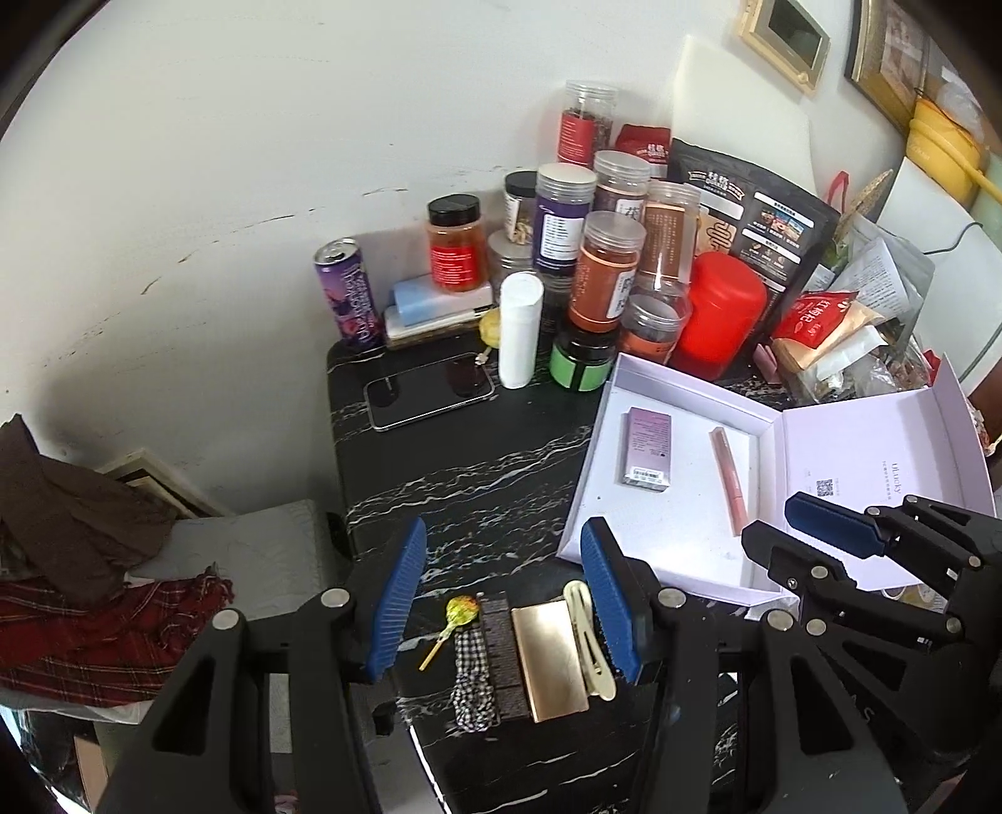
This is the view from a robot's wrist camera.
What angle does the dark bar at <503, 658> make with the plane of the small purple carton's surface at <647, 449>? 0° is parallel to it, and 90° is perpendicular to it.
1 degree
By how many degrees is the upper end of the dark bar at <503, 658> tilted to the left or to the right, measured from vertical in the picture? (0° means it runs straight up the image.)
11 degrees left
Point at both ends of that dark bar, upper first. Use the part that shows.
<491, 595> and <515, 720>
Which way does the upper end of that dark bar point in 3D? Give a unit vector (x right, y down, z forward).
x=-0.17, y=-0.81, z=0.57
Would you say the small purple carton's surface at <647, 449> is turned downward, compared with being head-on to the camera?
nope
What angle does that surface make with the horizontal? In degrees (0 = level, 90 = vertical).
0 degrees
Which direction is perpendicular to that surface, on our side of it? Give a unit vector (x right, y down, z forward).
x=0.02, y=-0.56, z=-0.82
